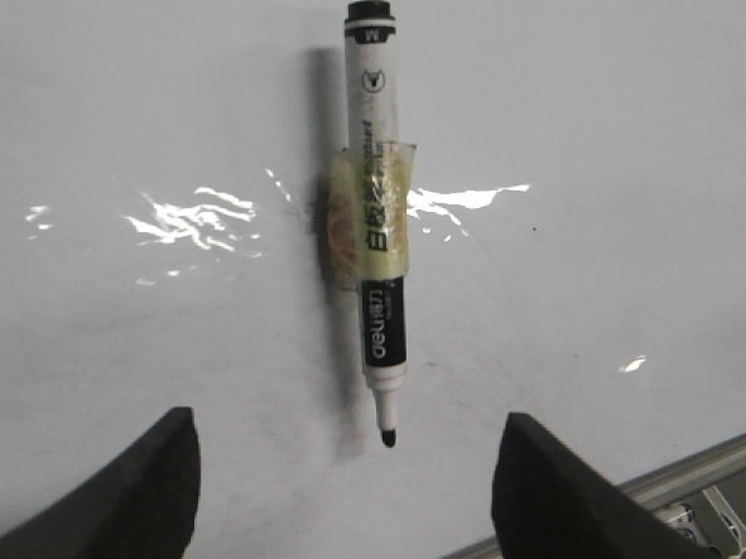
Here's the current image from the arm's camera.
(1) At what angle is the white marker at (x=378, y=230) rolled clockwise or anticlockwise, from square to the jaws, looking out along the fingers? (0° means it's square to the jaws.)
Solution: 5° anticlockwise
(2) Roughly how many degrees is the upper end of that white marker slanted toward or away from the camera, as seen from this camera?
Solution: 6° toward
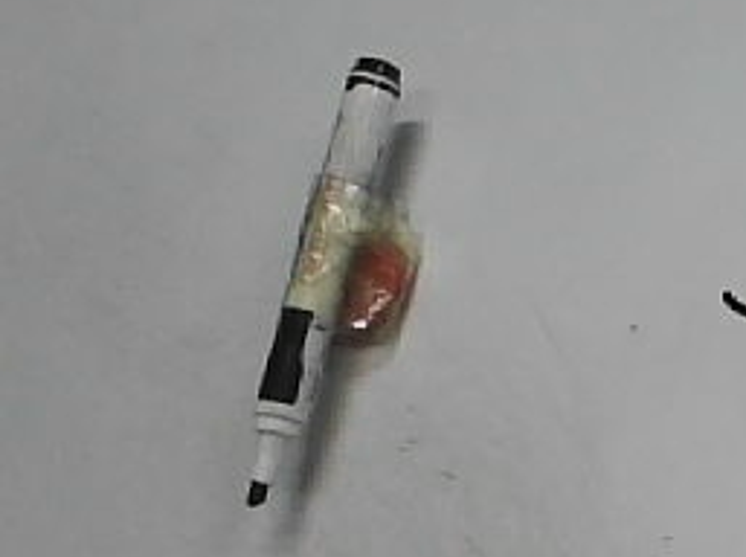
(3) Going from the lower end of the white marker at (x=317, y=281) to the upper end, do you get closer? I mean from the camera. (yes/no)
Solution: no
